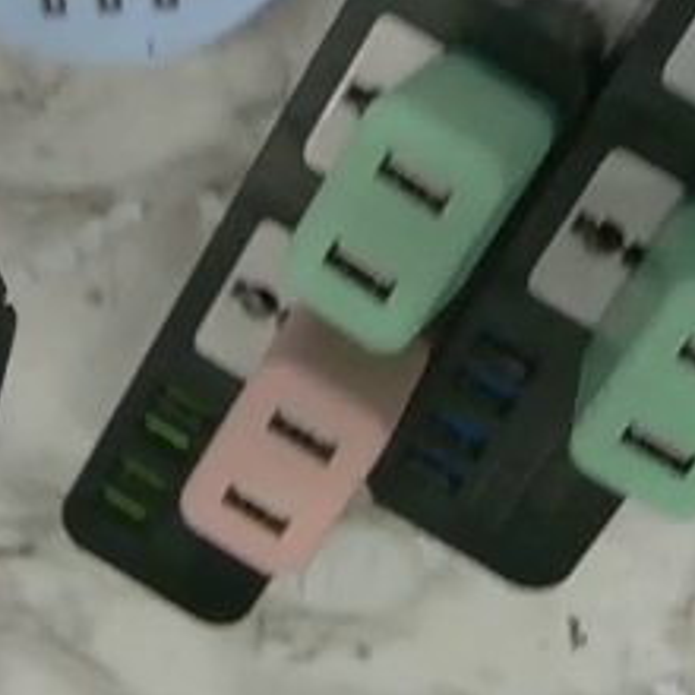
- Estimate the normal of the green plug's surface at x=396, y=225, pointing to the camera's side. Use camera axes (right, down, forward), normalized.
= x=-0.27, y=0.37, z=-0.89
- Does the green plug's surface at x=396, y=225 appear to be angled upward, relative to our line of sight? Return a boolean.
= false
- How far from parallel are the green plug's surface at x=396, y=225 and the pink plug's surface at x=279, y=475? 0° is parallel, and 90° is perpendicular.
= 2 degrees
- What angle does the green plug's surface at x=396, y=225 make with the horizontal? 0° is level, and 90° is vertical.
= 4 degrees
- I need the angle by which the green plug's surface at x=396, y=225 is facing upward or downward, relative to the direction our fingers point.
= upward by 38 degrees
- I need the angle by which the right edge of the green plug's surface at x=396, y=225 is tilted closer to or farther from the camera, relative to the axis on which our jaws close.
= closer to the camera by 12 degrees
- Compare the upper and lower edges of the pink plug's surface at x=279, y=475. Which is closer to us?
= the upper edge
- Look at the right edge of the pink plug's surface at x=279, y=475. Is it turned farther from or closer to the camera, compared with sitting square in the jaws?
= closer to the camera
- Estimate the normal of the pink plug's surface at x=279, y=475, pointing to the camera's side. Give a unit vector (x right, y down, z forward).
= x=-0.25, y=0.40, z=-0.88
